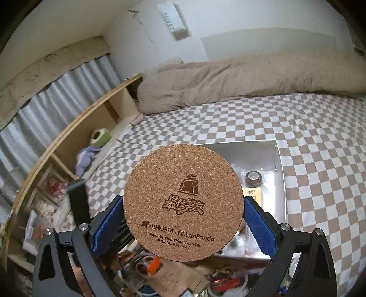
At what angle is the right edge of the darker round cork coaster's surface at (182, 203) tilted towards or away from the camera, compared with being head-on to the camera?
0 degrees.
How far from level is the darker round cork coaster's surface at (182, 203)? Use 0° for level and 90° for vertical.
38 degrees.
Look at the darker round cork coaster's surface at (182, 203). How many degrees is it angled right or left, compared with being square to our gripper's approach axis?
Right by 1 degree.
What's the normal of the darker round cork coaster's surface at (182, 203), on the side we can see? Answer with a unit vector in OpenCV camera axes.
(0.01, -0.33, -0.94)
